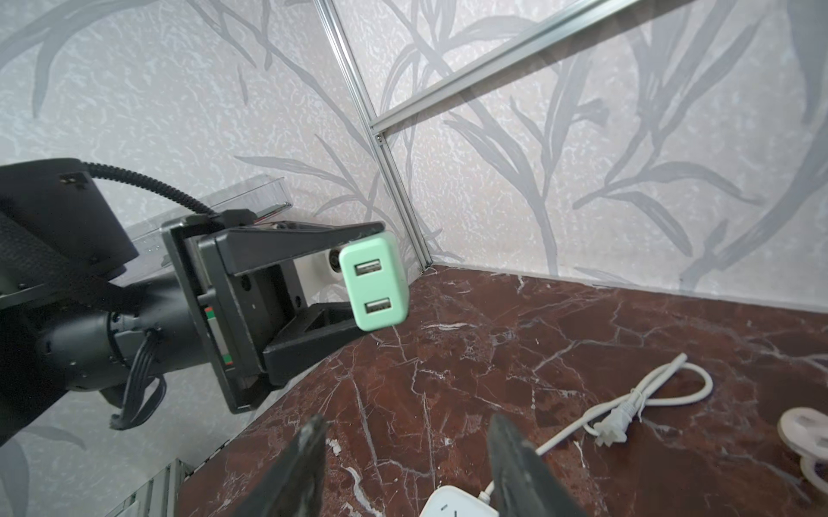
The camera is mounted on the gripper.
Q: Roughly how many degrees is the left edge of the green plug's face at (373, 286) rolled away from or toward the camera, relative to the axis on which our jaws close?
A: 2° away
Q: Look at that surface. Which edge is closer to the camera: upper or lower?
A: Upper
